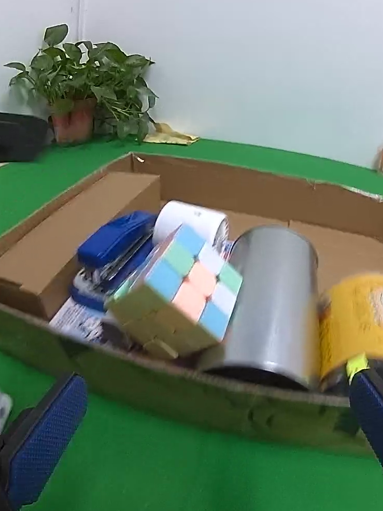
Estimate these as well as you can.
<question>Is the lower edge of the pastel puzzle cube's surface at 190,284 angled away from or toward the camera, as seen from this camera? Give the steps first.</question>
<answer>Normal (right, down, forward): [0.61, -0.44, -0.66]
Result: Toward</answer>
